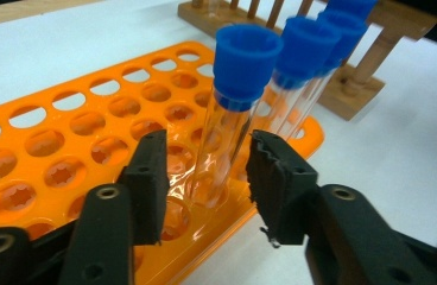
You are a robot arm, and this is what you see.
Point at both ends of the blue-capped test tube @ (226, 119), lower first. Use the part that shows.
(201, 205) and (254, 25)
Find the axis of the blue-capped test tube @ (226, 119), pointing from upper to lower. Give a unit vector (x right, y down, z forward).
[-0.17, 0.61, 0.78]
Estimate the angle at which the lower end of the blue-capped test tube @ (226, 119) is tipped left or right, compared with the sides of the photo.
17 degrees left
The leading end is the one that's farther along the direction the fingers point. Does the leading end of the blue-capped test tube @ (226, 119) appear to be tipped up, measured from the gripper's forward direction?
No
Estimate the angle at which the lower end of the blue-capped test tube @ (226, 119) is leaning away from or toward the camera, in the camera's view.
53 degrees away
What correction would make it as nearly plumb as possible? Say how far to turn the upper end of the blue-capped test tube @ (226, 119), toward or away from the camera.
Turn it 3 degrees away from the camera
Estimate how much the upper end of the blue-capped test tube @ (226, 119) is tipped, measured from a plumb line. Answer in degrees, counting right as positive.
0
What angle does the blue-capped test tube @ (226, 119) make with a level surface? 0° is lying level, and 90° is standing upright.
87 degrees
